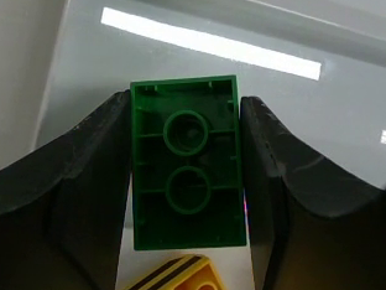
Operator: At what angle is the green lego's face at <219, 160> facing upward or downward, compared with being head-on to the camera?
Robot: up by 4 degrees
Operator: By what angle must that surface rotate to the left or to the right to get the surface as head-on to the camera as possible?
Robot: turn it right by 4 degrees
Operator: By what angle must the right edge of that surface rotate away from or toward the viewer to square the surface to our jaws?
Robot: turn it away from the viewer by 4 degrees
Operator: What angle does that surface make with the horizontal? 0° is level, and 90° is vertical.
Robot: 29 degrees
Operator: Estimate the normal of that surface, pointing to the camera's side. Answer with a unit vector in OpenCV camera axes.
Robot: [-0.13, -0.11, -0.99]
